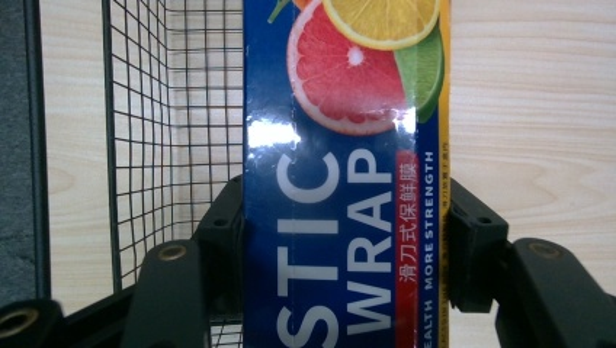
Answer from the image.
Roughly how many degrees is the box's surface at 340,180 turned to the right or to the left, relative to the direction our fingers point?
to the left by 2 degrees
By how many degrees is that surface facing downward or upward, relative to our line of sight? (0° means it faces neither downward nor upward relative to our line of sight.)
downward by 1 degree
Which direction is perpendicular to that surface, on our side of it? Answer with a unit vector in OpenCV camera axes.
(-0.03, 0.00, -1.00)
